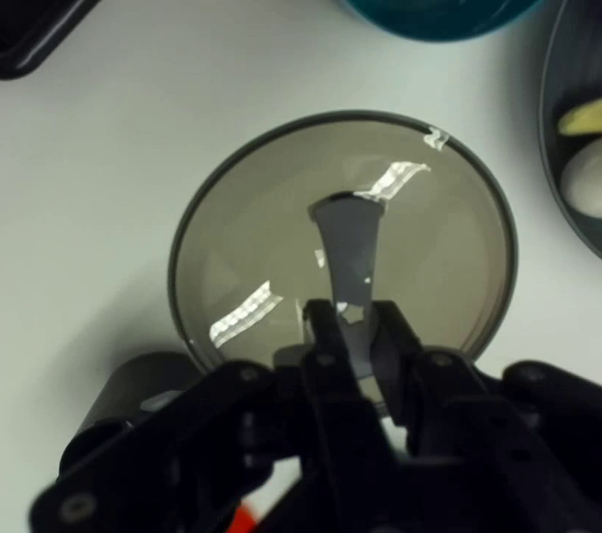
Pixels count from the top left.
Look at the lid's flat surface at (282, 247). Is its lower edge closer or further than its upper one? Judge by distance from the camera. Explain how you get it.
Normal (right, down, forward): (0.05, 0.35, -0.94)
Result: Further

